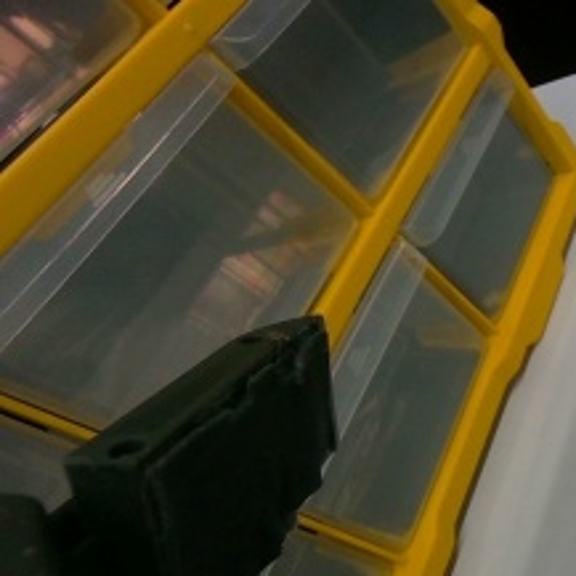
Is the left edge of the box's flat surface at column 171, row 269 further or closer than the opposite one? Closer.
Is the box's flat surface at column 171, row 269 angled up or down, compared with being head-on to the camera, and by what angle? Up by 5°.
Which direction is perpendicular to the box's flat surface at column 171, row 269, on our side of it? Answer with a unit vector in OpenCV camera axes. (0.53, -0.05, -0.85)
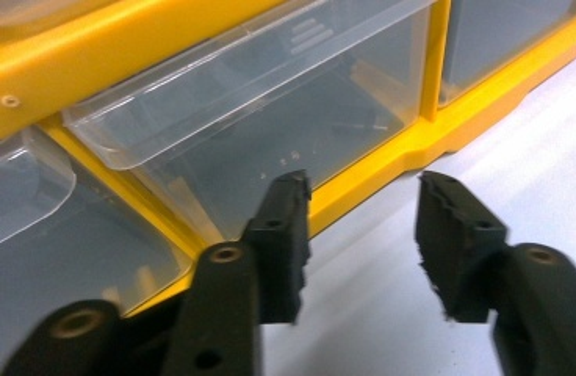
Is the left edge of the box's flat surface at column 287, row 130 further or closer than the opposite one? Closer.
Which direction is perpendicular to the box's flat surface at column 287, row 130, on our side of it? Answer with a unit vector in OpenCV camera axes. (0.50, 0.63, -0.59)
